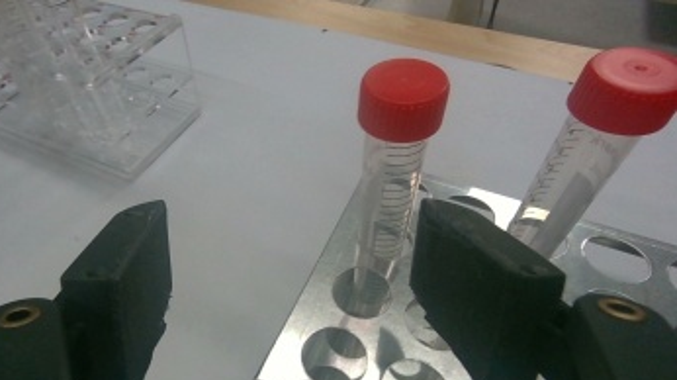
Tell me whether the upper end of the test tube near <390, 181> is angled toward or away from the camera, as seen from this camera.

Toward.

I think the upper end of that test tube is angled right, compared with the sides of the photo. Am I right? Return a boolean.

True

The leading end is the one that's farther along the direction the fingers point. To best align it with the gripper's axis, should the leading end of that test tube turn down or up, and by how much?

Turn it 58° up.

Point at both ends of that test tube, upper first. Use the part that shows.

<409, 60> and <373, 293>

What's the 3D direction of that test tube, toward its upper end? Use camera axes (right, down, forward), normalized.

[0.01, -0.71, -0.70]

